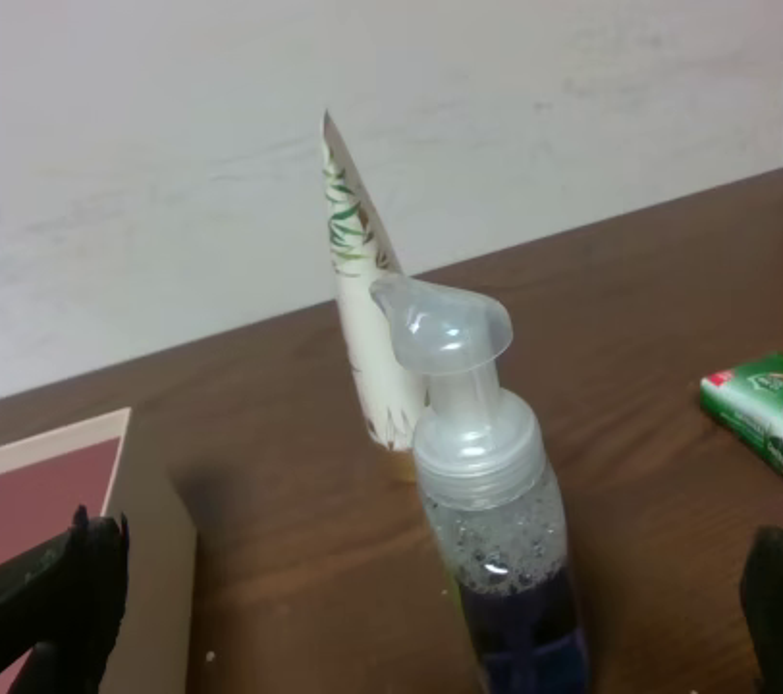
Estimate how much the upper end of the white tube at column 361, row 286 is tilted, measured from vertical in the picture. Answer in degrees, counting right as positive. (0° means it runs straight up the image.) -11
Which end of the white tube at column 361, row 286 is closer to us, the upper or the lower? Upper
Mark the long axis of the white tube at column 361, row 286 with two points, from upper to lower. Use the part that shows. column 327, row 112 and column 394, row 450
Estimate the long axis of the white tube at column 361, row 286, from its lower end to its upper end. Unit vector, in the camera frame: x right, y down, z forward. (-0.17, -0.90, -0.40)
